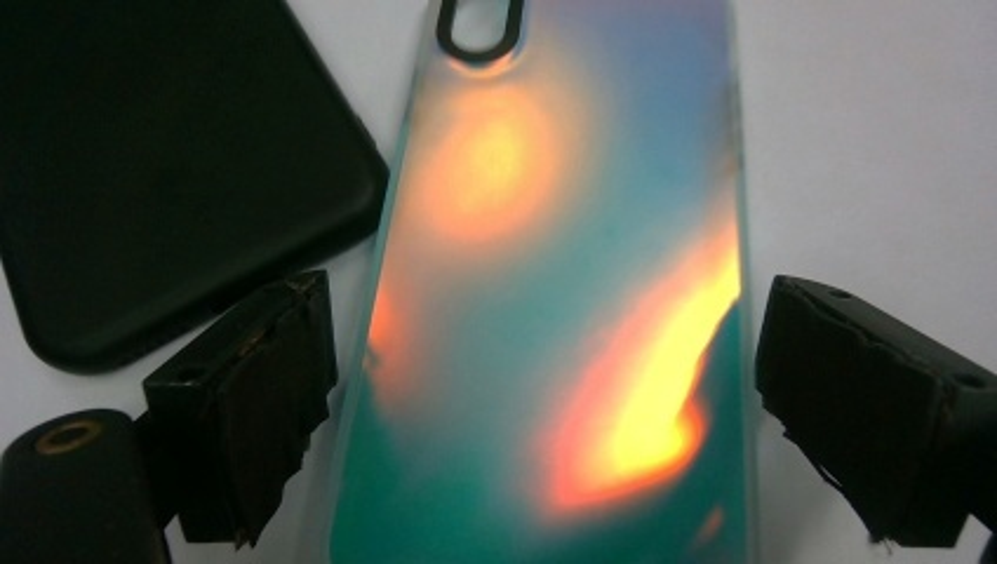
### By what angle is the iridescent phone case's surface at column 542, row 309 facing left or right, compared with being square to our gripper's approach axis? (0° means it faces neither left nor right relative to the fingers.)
2 deg left

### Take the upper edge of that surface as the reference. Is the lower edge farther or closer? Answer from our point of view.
Closer

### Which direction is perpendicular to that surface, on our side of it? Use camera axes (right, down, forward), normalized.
[-0.03, -0.36, -0.93]

